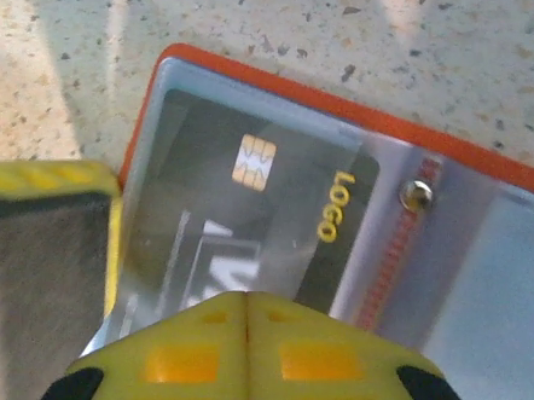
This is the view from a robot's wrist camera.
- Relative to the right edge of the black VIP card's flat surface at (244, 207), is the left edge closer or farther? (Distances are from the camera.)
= Farther
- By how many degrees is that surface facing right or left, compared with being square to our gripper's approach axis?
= Left by 25°
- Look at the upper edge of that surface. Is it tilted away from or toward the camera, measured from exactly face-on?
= Toward
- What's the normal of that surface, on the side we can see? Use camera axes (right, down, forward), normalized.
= [-0.35, 0.14, -0.93]
